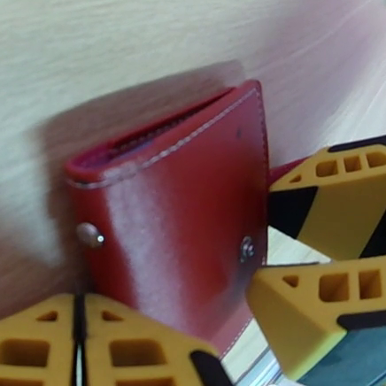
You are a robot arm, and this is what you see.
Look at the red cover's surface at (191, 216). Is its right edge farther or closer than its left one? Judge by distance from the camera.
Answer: Farther.
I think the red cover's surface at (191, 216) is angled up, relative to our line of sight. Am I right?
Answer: No.
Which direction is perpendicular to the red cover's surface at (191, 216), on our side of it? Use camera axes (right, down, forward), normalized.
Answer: [0.78, 0.18, -0.60]
